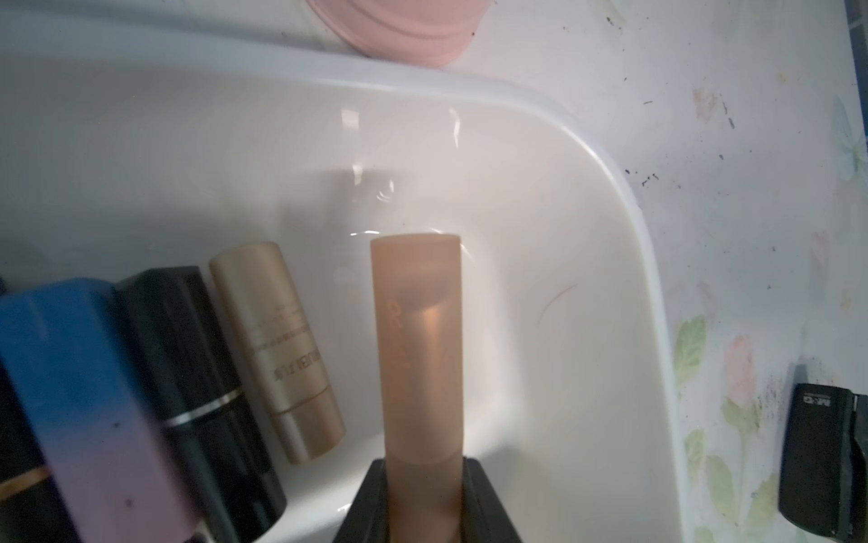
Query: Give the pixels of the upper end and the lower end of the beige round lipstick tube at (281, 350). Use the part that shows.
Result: (239, 246) and (323, 454)
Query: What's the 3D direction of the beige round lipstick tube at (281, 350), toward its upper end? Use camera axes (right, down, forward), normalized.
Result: x=-0.36, y=-0.93, z=-0.04
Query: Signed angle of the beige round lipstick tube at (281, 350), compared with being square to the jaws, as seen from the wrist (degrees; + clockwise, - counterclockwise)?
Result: -22
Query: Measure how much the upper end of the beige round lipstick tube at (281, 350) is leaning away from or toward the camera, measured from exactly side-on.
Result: Toward by 5 degrees
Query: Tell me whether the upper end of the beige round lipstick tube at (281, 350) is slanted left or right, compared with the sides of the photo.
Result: Left
